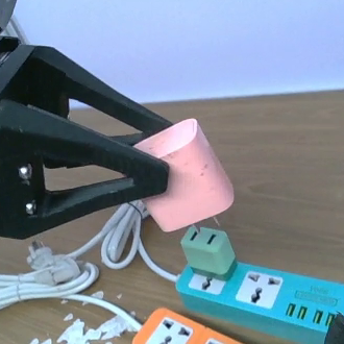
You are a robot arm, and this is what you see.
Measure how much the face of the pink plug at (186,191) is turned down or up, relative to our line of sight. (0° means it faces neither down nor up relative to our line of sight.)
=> 32° down
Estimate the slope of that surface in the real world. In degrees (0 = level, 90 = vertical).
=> 82°
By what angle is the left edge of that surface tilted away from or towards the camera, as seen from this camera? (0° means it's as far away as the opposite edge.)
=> 2° away
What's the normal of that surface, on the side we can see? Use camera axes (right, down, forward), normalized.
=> x=-0.06, y=0.48, z=-0.87
